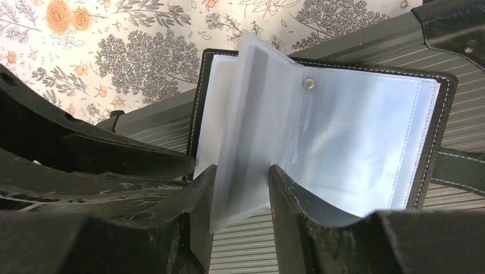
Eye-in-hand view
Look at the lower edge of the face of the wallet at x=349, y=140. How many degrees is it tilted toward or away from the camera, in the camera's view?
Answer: 6° away.
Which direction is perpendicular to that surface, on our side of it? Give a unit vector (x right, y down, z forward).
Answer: [-0.27, 0.10, -0.96]
